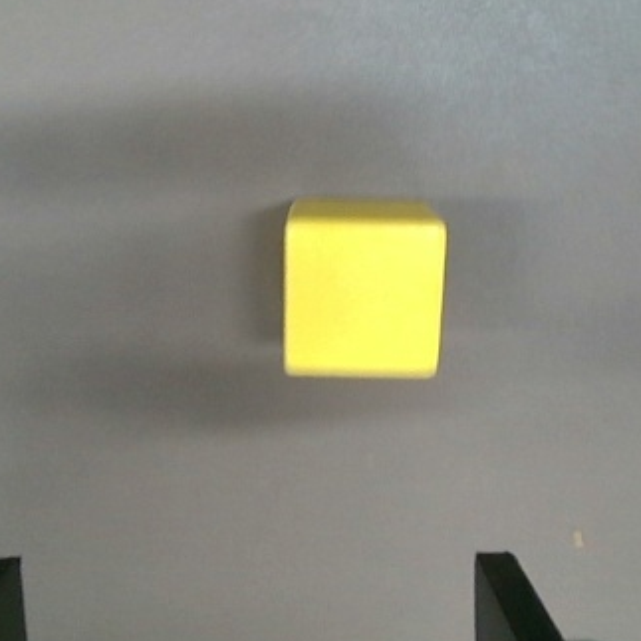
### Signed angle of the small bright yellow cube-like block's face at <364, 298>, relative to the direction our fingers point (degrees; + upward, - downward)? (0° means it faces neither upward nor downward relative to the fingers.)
-9

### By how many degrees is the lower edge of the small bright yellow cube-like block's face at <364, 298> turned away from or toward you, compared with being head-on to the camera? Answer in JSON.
{"direction": "away", "degrees": 16}

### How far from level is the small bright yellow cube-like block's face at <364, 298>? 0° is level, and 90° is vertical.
2 degrees

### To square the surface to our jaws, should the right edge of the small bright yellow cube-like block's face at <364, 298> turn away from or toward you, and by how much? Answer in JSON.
{"turn": "away", "degrees": 4}

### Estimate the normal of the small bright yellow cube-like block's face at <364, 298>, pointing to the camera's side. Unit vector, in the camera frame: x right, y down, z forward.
(-0.03, 0.31, -0.95)

